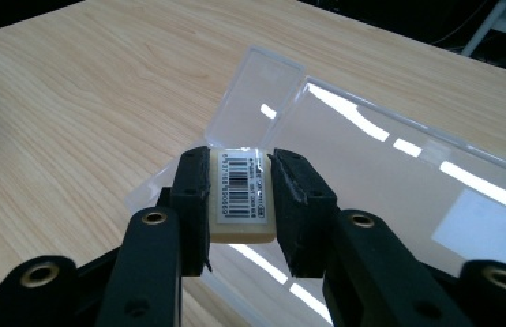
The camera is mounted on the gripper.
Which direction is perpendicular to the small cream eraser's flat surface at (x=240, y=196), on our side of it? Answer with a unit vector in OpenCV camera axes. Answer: (0.11, -0.50, -0.86)
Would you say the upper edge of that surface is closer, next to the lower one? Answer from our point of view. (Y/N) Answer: N
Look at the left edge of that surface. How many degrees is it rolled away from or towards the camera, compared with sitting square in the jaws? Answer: 0 deg
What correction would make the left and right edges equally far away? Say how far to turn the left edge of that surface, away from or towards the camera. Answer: turn it 5 deg away from the camera
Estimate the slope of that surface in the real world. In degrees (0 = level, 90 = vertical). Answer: 11 deg
